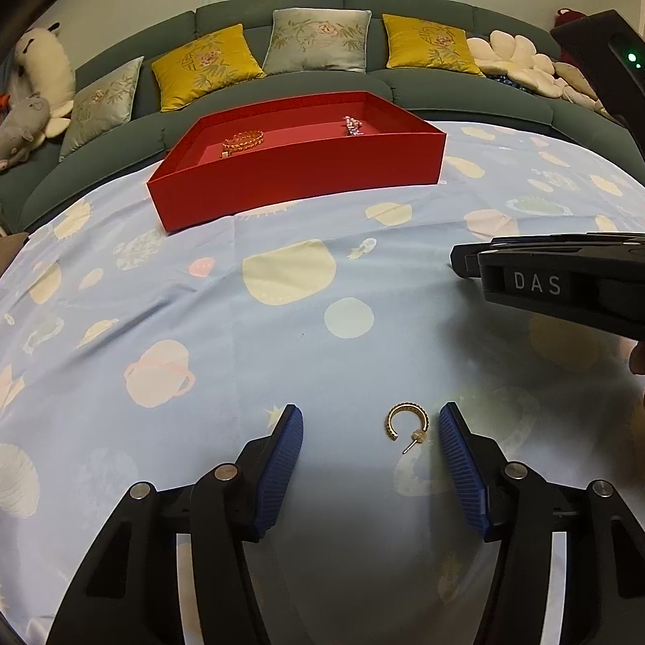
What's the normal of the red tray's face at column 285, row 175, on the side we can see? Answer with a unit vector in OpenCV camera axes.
[0.19, 0.77, -0.61]

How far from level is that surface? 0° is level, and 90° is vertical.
89 deg.

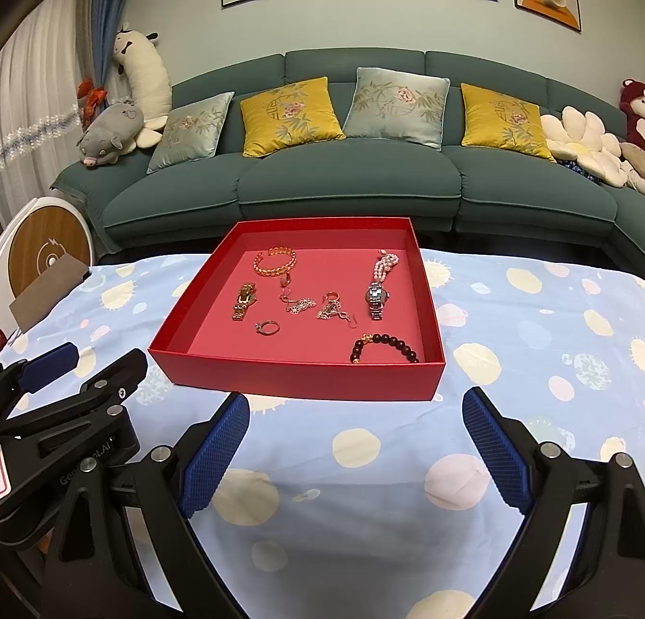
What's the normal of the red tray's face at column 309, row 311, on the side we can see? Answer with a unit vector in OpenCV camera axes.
[-0.09, -0.74, -0.67]

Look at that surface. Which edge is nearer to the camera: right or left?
The right edge.

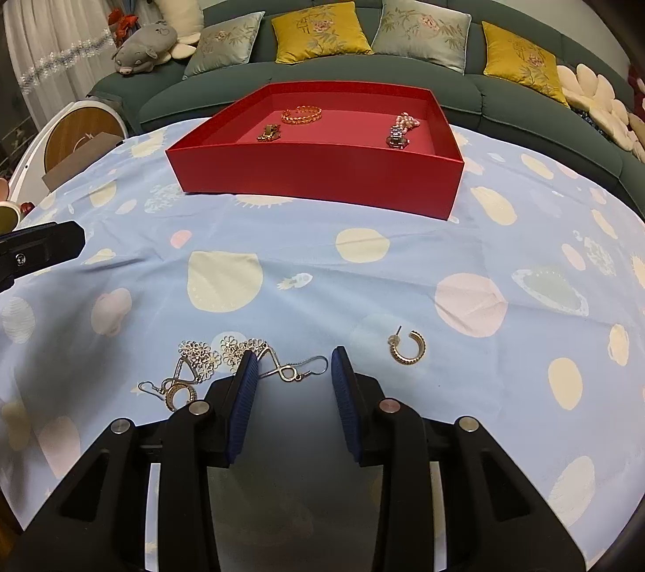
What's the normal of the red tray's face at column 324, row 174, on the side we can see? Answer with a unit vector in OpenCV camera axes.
[-0.27, 0.79, -0.55]

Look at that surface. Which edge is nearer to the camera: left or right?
The right edge.

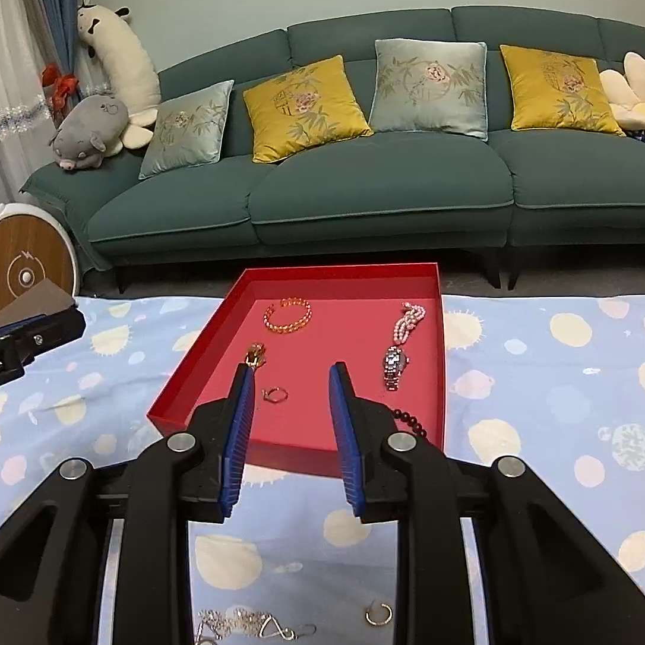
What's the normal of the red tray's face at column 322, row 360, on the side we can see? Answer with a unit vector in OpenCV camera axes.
[-0.16, -0.76, -0.63]

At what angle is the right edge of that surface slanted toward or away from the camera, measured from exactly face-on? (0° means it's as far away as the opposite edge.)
Toward the camera by 12 deg.

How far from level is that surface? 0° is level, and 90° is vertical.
0 deg.

